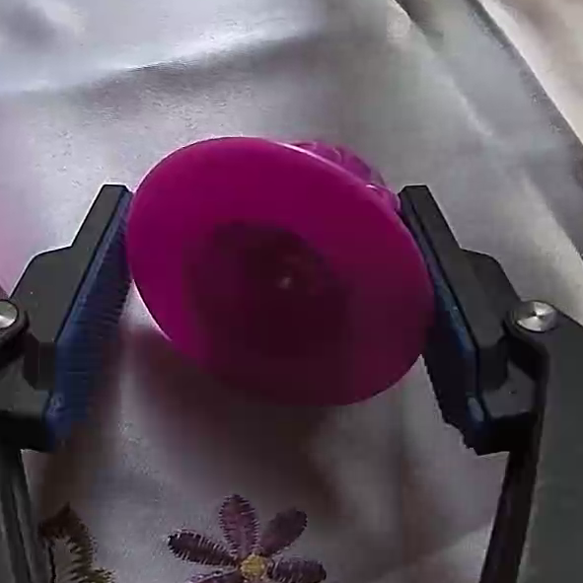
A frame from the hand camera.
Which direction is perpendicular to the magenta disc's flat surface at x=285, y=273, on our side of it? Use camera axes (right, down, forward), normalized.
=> [-0.23, 0.54, -0.81]
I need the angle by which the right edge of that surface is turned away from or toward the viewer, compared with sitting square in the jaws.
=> Toward by 17°
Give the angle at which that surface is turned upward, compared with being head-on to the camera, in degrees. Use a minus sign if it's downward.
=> -32
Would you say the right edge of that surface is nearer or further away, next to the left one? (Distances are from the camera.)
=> Nearer
